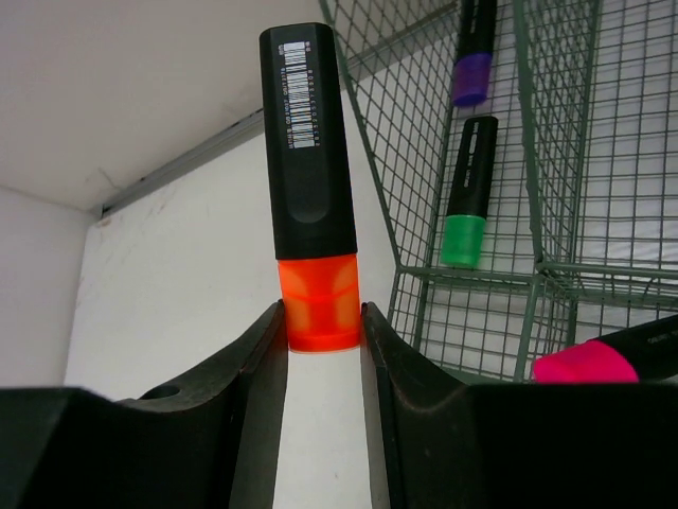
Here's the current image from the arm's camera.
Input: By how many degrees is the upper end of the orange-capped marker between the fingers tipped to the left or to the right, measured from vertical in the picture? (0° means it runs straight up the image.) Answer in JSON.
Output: {"direction": "left", "degrees": 6}
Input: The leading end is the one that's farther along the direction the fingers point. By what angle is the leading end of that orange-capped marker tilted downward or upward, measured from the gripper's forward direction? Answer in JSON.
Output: {"direction": "up", "degrees": 40}
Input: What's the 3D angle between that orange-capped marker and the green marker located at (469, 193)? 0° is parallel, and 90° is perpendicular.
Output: 20 degrees
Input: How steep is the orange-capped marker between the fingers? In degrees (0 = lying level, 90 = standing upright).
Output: 18 degrees
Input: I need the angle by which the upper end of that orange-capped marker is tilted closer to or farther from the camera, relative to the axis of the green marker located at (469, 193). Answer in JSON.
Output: {"direction": "closer", "degrees": 9}
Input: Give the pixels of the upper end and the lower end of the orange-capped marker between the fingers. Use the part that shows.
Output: (292, 24) and (326, 352)
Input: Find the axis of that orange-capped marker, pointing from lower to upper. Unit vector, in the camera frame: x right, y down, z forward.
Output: x=-0.10, y=-0.99, z=0.01
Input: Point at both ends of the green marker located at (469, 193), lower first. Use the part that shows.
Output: (459, 267) and (480, 115)
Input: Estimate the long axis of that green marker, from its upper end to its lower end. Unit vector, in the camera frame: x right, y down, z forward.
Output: x=-0.19, y=0.96, z=-0.18
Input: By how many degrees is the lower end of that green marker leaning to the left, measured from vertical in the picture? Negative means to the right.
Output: 8
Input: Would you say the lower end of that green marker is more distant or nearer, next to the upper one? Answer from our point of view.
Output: nearer
